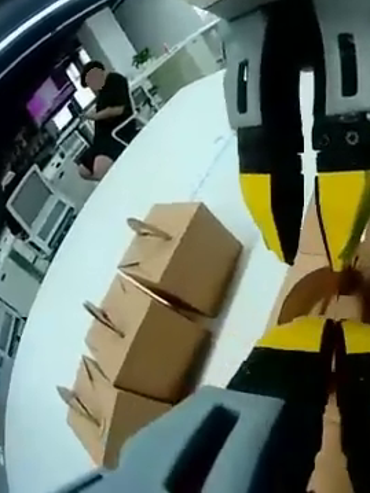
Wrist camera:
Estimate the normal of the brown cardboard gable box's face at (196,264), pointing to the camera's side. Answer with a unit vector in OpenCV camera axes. (0.60, 0.08, -0.80)
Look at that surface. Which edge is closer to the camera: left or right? the left edge
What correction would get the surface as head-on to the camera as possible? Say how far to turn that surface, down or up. turn it 8 degrees up
